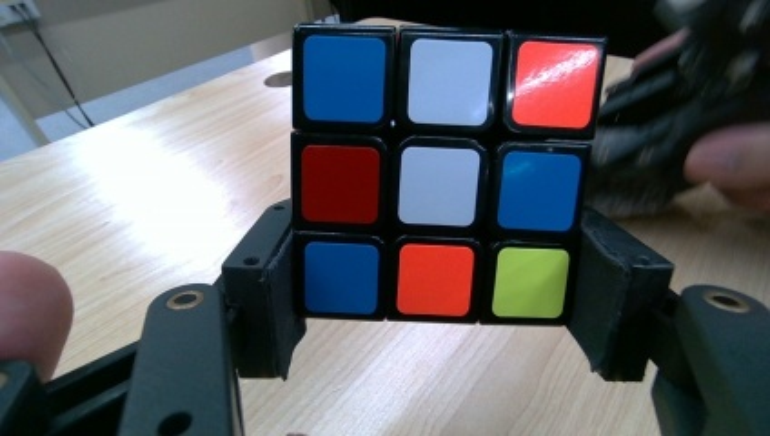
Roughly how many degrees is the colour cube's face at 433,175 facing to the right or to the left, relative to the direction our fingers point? 2 deg left
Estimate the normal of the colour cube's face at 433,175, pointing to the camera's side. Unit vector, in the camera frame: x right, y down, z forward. [-0.03, 0.19, -0.98]
